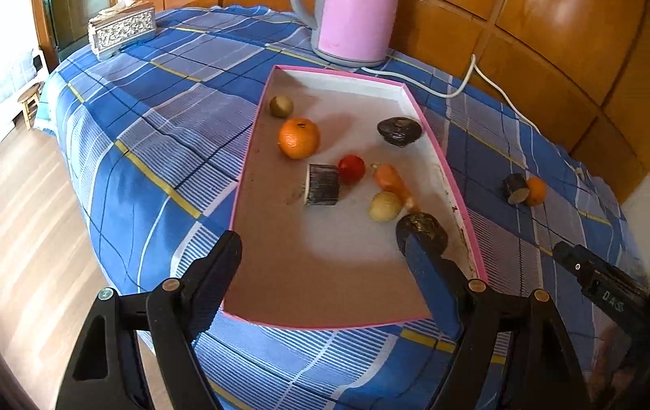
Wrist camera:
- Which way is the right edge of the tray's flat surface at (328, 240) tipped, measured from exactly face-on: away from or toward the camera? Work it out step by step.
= Normal (right, down, forward): x=0.16, y=-0.54, z=-0.83
Result: Away
